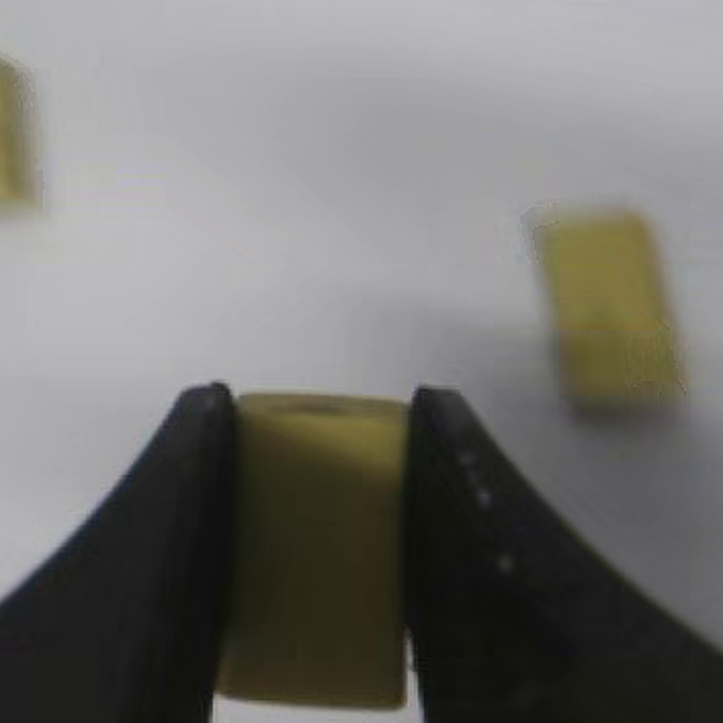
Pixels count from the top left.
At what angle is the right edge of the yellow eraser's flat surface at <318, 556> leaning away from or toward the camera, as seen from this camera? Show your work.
Normal (right, down, forward): (0.10, 0.06, -0.99)
Result: 3° away
